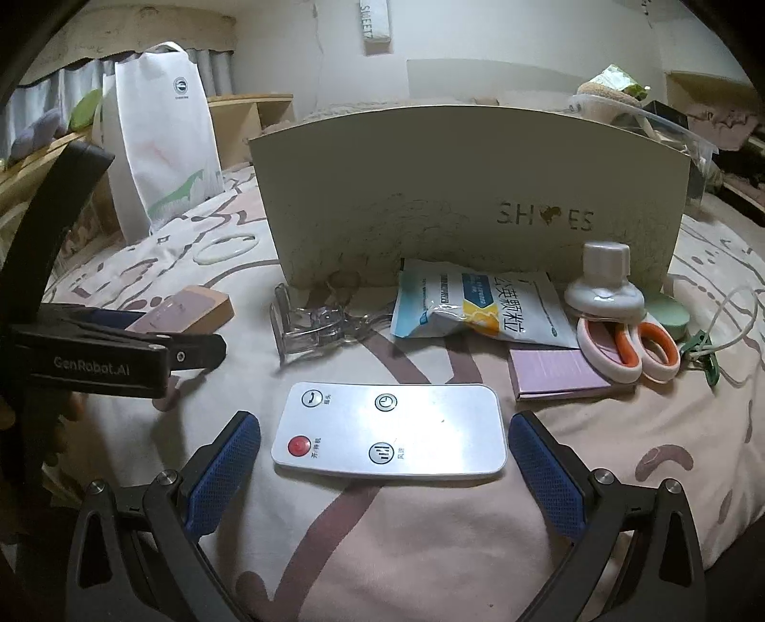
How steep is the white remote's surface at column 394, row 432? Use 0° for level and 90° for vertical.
2 degrees
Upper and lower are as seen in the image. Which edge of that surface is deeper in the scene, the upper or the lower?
the upper edge
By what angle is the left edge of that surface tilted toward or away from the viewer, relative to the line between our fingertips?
away from the viewer by 6 degrees
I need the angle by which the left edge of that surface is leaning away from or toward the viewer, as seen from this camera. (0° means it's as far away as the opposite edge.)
away from the viewer by 5 degrees
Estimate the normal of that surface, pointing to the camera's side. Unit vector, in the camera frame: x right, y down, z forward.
[-0.10, -0.78, -0.61]
